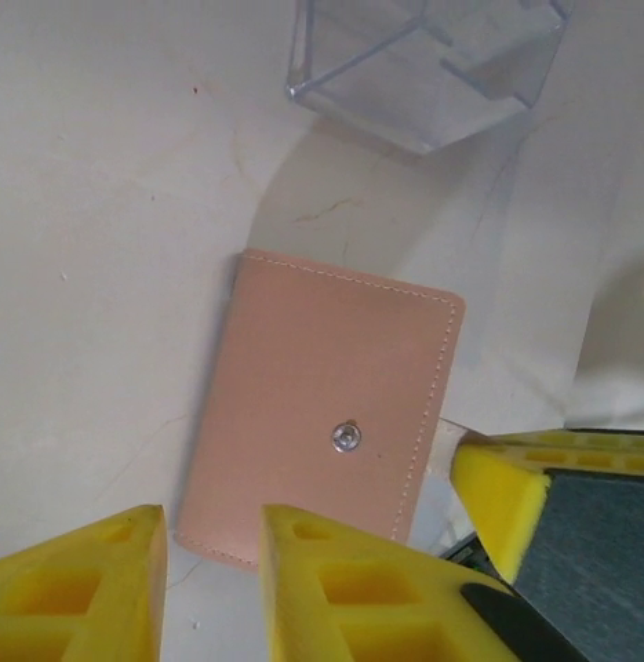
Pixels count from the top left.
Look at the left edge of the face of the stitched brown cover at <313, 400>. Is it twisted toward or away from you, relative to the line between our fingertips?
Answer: away
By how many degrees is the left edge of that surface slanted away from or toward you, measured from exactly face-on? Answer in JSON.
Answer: {"direction": "away", "degrees": 4}
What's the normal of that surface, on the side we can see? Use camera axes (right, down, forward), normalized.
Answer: x=-0.05, y=0.00, z=-1.00
